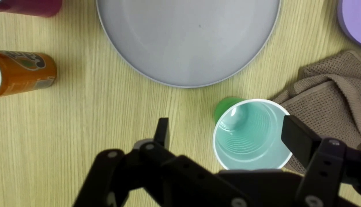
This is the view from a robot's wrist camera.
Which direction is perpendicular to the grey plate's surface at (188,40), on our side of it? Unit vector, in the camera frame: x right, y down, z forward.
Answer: (-0.02, 0.16, -0.99)
